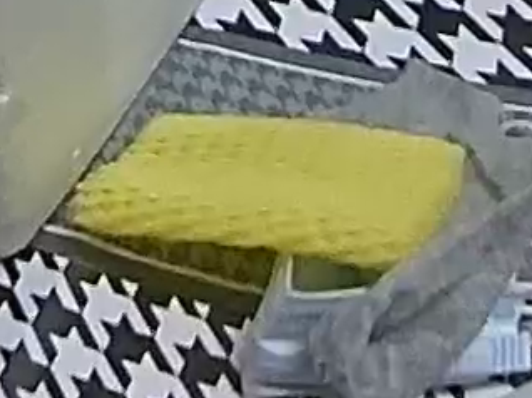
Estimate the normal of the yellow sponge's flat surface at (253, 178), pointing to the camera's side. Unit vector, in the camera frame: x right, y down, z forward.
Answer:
[-0.13, -0.80, -0.59]
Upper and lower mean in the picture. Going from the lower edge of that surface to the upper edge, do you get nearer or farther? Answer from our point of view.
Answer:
Farther.
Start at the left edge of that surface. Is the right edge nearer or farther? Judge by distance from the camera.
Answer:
Nearer.
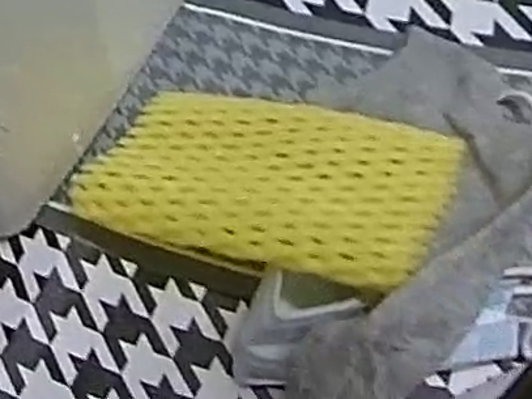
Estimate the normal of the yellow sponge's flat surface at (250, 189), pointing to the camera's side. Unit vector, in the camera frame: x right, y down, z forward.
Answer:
[-0.15, -0.64, -0.75]
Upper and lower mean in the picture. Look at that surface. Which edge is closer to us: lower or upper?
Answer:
Lower.
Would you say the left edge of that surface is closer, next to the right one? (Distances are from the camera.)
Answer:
No.
